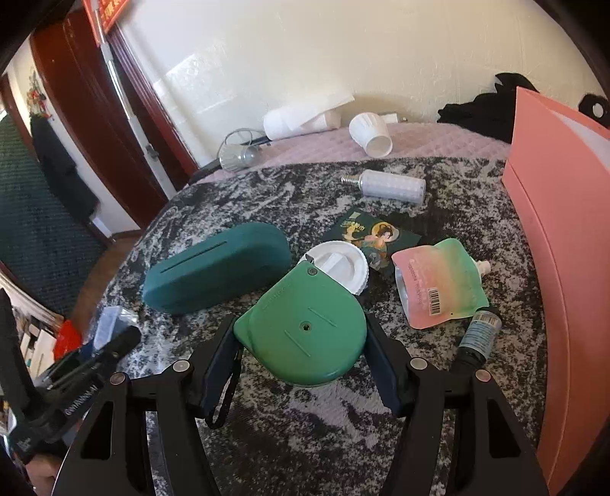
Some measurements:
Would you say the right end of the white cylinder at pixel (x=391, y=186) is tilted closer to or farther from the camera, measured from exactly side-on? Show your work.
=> Ends: right (x=425, y=193); left (x=356, y=180)
Axis, left to right (right, down, forward): [0.83, 0.25, -0.49]
Result: Closer to the camera.
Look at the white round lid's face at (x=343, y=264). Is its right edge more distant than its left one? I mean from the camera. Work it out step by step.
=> Normal (right, down, forward): [-0.31, -0.53, -0.79]
Result: No.
